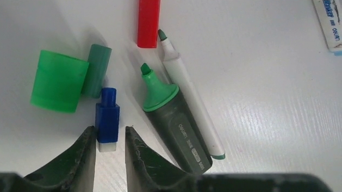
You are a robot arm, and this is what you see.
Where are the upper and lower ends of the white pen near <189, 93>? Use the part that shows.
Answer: <158, 30> and <222, 159>
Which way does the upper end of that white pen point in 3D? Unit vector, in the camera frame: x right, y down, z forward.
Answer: x=-0.41, y=-0.79, z=-0.46
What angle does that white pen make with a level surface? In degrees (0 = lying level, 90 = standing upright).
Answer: 2 degrees
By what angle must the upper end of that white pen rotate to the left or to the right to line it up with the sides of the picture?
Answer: turn it right by 26 degrees
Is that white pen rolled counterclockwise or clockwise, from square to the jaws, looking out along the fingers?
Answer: CCW
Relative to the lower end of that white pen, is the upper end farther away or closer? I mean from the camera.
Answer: closer
